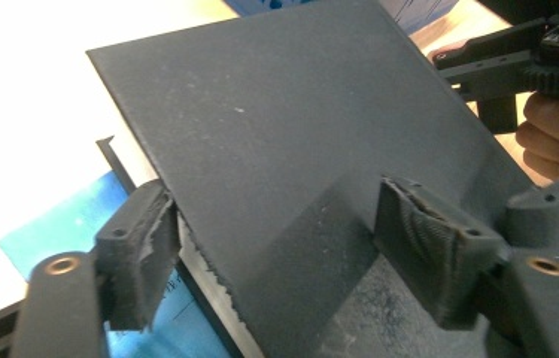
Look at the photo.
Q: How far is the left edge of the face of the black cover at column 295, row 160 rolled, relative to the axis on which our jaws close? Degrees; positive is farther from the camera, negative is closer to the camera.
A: -16
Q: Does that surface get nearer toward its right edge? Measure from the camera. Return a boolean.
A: false
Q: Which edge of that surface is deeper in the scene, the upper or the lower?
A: upper
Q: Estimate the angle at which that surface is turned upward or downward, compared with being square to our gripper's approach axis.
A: up by 42 degrees
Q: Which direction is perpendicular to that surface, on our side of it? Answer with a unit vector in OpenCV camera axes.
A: [0.37, -0.39, -0.84]
